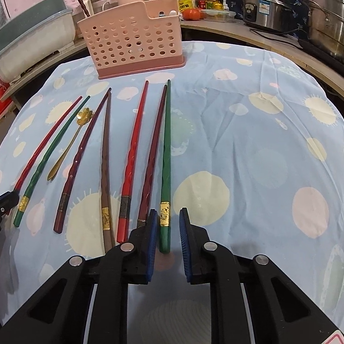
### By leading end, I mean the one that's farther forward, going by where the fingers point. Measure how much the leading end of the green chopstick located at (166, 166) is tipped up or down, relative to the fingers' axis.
Up by 42 deg.

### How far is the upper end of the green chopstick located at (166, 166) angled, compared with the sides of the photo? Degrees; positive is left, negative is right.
-2

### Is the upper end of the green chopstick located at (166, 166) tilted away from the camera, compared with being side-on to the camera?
Yes.

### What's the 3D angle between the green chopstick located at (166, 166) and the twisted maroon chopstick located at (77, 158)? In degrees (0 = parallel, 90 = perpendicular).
0 deg.

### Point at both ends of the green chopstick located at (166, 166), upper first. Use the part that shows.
(169, 80) and (164, 253)

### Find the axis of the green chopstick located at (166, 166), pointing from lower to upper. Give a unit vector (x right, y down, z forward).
(0.00, -0.84, 0.55)

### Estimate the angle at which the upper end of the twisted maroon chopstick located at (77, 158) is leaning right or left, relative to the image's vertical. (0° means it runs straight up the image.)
Right by 20 deg.

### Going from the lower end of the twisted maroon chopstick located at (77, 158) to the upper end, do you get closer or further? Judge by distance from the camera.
Further.

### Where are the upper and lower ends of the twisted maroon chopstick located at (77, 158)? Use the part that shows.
(110, 88) and (57, 233)

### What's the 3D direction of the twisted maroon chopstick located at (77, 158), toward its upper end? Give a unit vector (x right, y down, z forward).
(0.00, -0.84, 0.54)

